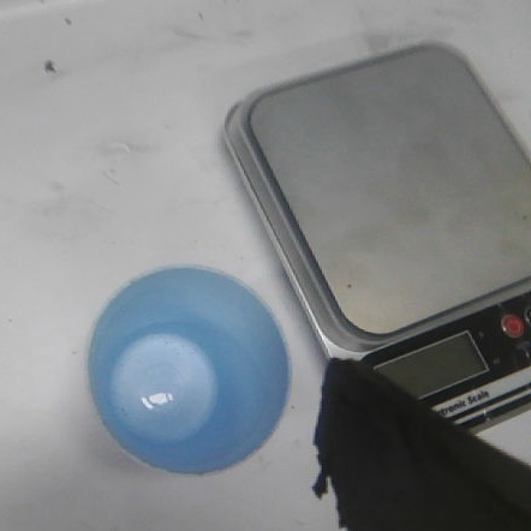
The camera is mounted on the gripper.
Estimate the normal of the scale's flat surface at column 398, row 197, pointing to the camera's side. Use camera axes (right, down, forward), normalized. (0.29, -0.32, -0.90)
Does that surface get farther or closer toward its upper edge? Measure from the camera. farther
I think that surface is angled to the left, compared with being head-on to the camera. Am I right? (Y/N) N
